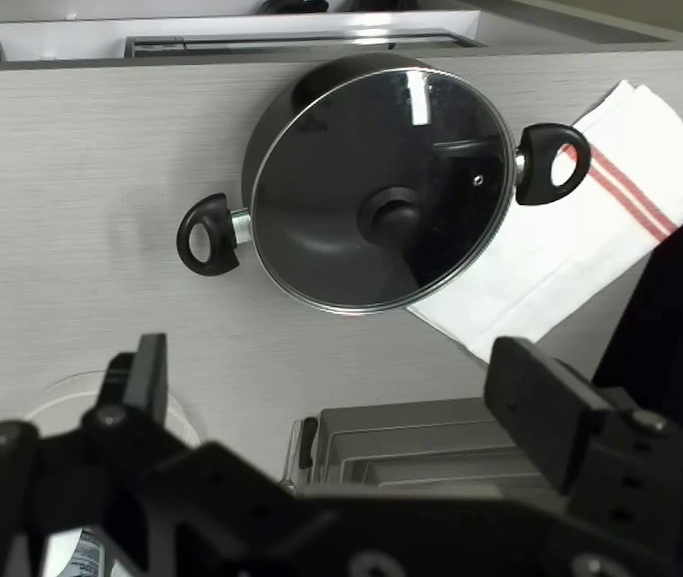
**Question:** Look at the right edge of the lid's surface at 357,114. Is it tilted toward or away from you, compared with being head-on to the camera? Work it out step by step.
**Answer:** Normal (right, down, forward): (0.19, 0.61, -0.77)
Result: away from me

